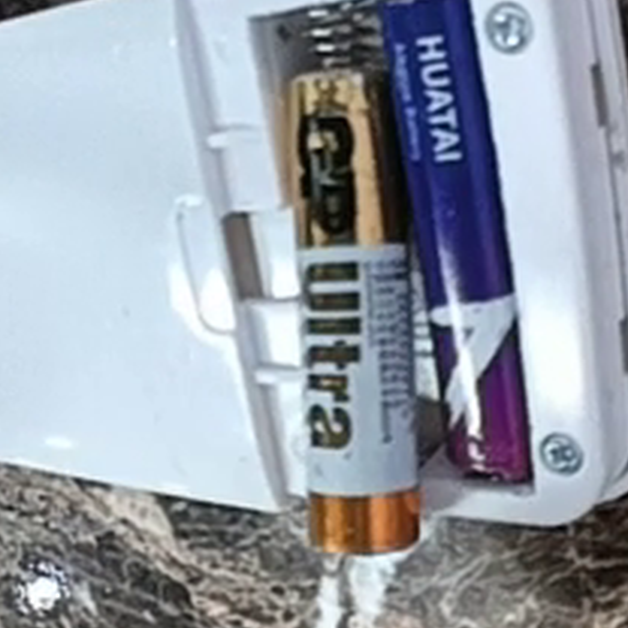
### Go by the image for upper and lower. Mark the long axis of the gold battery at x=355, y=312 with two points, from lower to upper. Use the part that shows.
x=375, y=554 and x=331, y=70

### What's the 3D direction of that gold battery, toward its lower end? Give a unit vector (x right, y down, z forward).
(0.09, 0.99, 0.11)

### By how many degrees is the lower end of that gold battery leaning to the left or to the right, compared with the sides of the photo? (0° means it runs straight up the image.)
To the right by 5°.

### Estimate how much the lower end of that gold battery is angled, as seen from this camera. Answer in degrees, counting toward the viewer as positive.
-7

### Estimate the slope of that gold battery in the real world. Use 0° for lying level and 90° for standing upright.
13°.

